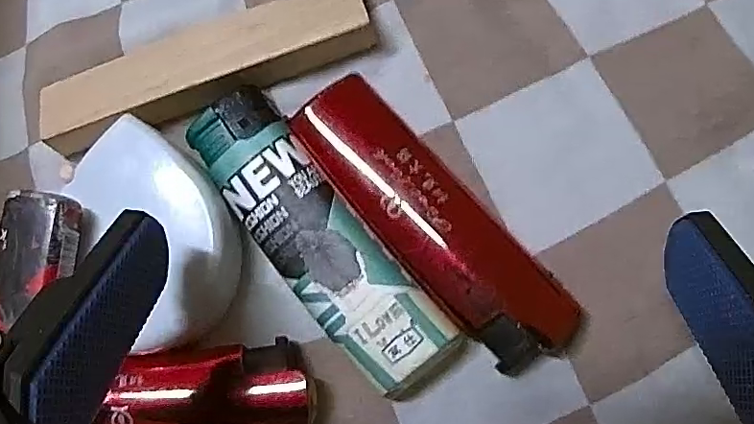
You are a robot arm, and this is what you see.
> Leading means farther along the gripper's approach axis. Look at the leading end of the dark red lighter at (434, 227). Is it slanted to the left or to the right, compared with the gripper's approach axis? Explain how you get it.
Ends: upper (317, 94); lower (556, 354)
Axis, lower to upper (right, down, forward): (-0.63, -0.73, 0.26)
Fingers: (0.06, -0.51, 0.86)
Result: left
